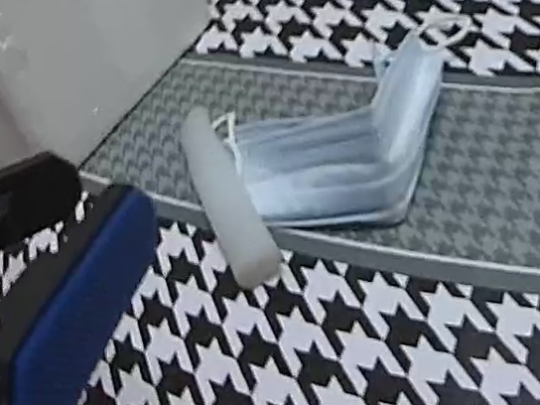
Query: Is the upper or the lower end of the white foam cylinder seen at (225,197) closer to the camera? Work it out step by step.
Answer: Ends: lower (264,283); upper (189,108)
Axis, upper to lower (right, down, forward): (0.33, 0.65, -0.69)
Result: lower
